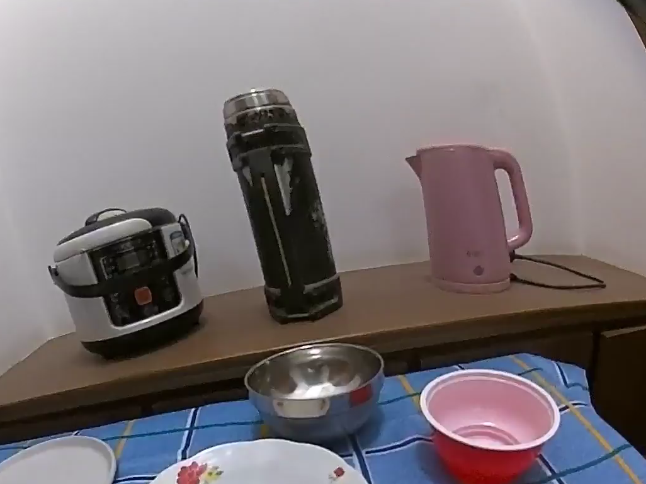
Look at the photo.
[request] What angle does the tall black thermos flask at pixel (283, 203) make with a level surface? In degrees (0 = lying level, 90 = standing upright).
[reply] 89°.
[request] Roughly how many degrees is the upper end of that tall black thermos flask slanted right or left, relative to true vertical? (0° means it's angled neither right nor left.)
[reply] Right by 1°.
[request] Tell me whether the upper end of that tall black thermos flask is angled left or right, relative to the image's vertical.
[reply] Left.
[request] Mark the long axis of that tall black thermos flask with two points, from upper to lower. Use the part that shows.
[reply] (254, 89) and (305, 321)
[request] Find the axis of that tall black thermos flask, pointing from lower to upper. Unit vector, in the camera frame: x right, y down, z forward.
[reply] [-0.15, -0.99, -0.08]
